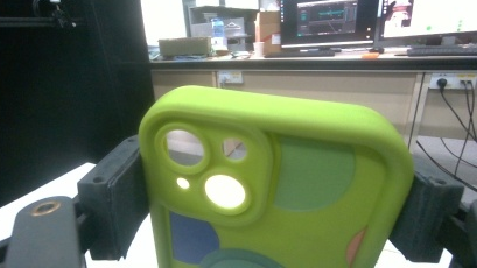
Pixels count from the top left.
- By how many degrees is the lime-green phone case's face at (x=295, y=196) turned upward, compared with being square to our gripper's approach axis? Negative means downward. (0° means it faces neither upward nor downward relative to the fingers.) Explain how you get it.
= Normal (right, down, forward): [-0.16, 0.35, -0.92]
Fingers: [-0.04, -0.33, 0.94]
Result: -2
